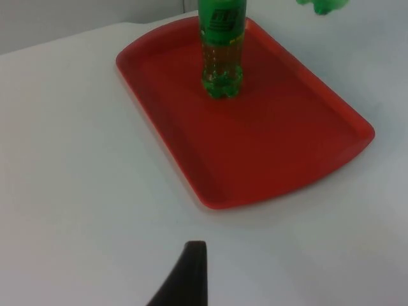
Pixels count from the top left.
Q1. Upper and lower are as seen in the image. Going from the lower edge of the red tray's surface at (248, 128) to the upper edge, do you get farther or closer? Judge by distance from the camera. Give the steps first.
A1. Normal (right, down, forward): [-0.03, -0.66, -0.75]
Result: Farther

